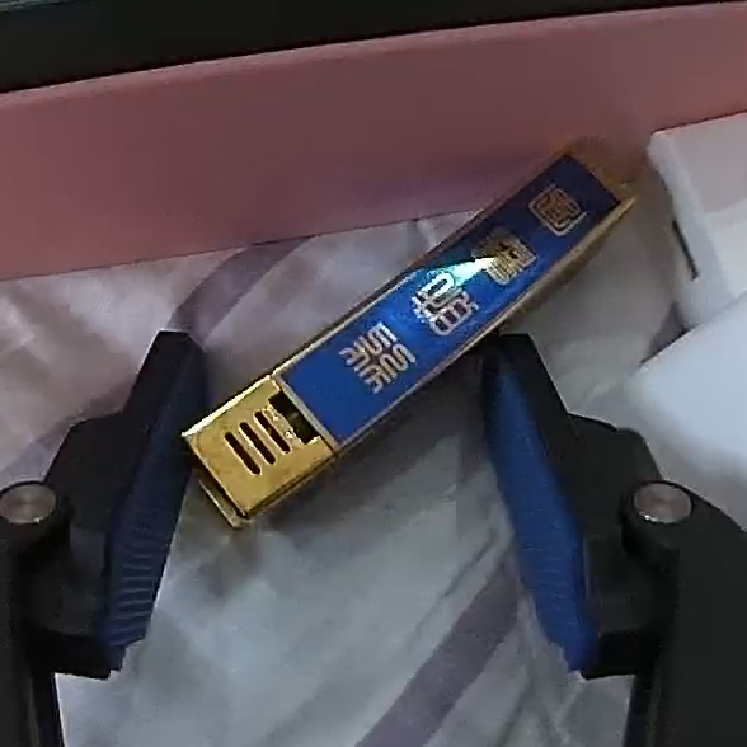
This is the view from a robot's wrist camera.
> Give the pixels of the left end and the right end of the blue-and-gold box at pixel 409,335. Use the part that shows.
207,488 and 603,172
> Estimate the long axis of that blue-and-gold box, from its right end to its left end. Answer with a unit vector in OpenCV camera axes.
(-0.76, 0.61, -0.23)
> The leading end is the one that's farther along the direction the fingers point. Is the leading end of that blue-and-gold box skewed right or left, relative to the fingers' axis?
Right
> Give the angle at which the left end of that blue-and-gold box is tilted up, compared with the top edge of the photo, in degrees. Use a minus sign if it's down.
-39
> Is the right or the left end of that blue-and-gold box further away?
Right
